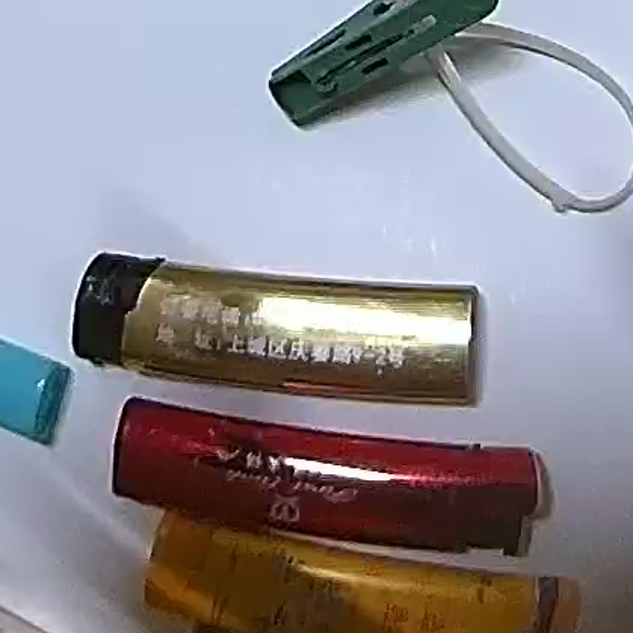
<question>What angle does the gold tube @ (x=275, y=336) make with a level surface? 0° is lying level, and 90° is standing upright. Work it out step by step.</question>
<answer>Ends: right (x=477, y=351); left (x=76, y=302)
Axis, left to right (right, down, forward): (0.98, 0.11, -0.18)
Up: (-0.20, 0.00, -0.98)
Result: 1°</answer>
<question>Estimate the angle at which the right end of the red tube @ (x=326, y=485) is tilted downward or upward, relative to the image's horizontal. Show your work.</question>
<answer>Ends: right (x=541, y=505); left (x=115, y=442)
Result: Downward by 8°</answer>
